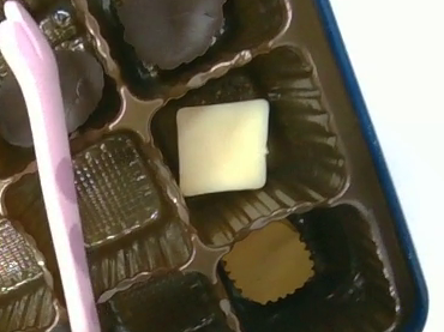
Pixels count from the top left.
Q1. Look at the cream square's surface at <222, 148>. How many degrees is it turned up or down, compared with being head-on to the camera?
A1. 7° down

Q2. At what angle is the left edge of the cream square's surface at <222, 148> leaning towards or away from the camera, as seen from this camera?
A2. 14° towards the camera

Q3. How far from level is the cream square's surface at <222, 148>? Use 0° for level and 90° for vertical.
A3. 3°

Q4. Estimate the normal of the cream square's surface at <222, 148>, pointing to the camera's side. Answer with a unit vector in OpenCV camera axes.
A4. x=0.25, y=0.14, z=-0.96

